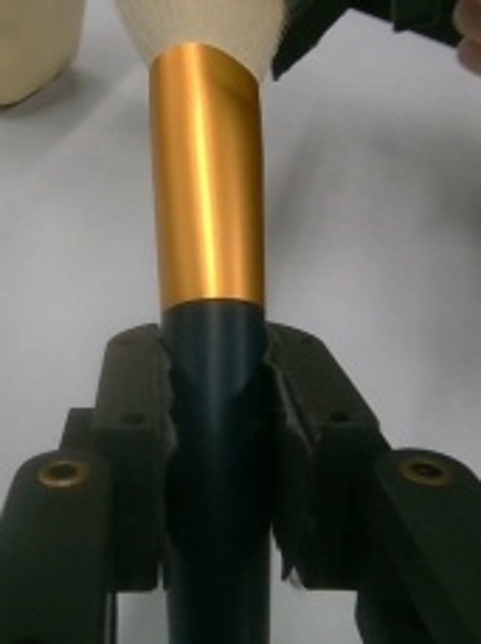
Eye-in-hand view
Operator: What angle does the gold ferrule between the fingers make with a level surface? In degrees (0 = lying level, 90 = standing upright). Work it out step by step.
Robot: Ends: lower (213, 308); upper (202, 42)
Axis, upper to lower (right, down, forward): x=0.05, y=0.97, z=-0.22
Up: x=0.33, y=-0.65, z=-0.69
Result: 27 deg
